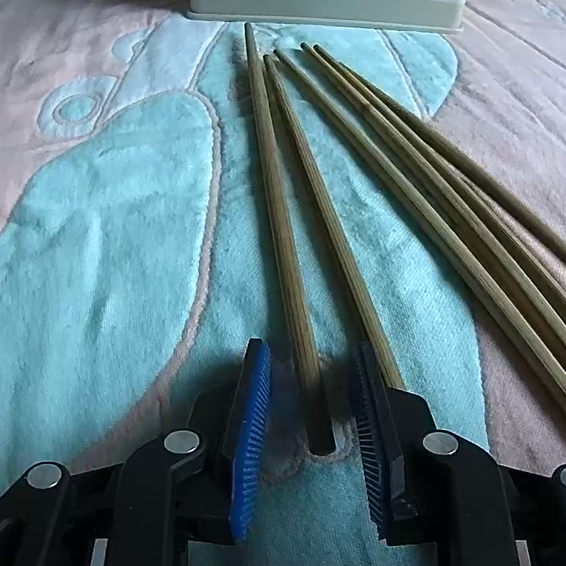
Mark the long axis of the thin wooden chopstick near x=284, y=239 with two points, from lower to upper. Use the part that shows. x=323, y=454 and x=248, y=23
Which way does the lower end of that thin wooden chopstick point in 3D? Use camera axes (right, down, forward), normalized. x=0.14, y=0.84, z=-0.53
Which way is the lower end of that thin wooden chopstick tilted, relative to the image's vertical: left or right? Right.
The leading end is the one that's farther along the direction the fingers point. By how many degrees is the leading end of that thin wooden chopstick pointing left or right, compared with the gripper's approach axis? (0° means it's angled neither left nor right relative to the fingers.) 12 degrees left.
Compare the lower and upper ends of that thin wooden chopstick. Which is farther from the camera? Upper.
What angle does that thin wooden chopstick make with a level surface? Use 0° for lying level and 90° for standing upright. 1 degree.
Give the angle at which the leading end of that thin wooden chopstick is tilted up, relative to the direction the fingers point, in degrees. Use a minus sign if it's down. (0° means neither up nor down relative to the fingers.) 37
